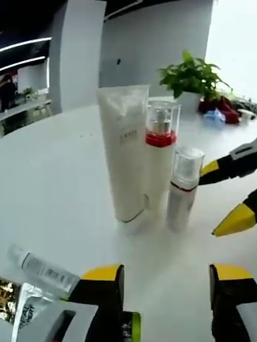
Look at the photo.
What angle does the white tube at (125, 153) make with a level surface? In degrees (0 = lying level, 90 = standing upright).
88°

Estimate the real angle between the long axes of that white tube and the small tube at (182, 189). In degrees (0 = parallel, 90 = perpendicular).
3°

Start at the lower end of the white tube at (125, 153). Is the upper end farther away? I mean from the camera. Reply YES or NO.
NO

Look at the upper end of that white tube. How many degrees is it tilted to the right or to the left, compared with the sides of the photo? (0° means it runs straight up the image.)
3° left

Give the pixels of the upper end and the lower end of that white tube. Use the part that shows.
(123, 86) and (130, 221)

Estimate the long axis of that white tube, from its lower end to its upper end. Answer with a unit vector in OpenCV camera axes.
[-0.06, -0.85, -0.52]

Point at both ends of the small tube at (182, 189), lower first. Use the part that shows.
(174, 231) and (190, 147)

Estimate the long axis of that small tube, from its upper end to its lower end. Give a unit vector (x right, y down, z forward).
[0.03, 0.88, 0.47]

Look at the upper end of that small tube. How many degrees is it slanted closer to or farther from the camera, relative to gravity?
4° farther

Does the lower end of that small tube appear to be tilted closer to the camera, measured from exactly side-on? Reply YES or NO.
NO

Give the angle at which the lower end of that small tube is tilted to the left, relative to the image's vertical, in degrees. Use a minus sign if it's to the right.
10

